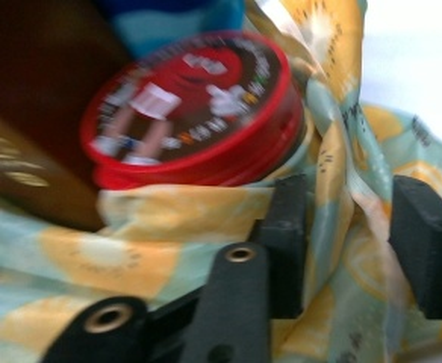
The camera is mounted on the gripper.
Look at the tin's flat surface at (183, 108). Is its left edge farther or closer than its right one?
farther
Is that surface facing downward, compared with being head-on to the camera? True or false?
false
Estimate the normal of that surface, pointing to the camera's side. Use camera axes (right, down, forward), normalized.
[-0.41, -0.53, -0.74]
